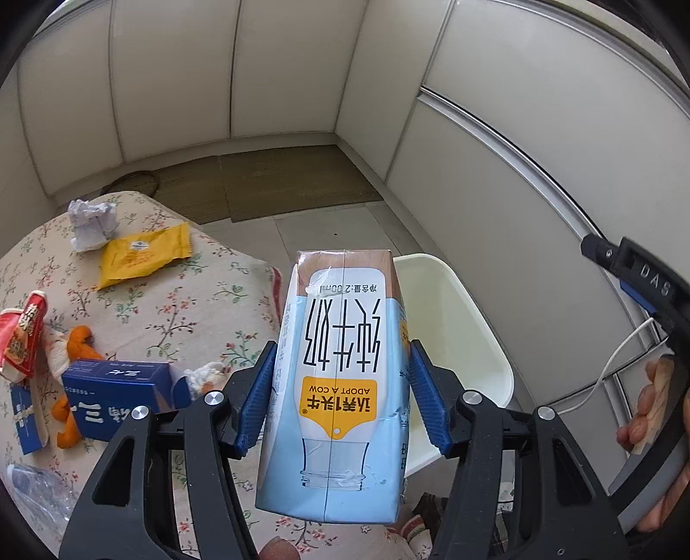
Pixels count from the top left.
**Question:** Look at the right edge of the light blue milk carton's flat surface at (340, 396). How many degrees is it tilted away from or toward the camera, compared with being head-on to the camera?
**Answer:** toward the camera by 4°

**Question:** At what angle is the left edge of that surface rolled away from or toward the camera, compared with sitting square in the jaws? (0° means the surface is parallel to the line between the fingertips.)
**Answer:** away from the camera by 4°

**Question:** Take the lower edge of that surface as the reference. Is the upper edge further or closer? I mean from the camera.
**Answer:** further

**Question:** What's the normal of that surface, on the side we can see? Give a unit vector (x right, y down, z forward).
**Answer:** x=-0.05, y=-0.59, z=-0.81

